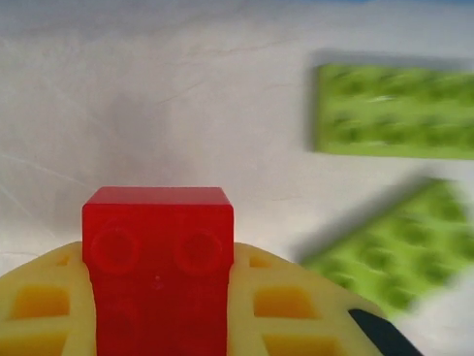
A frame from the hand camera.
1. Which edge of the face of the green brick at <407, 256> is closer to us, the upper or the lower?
the upper edge
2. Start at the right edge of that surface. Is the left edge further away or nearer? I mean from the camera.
nearer
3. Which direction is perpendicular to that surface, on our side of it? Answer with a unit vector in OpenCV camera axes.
[0.27, 0.09, -0.96]
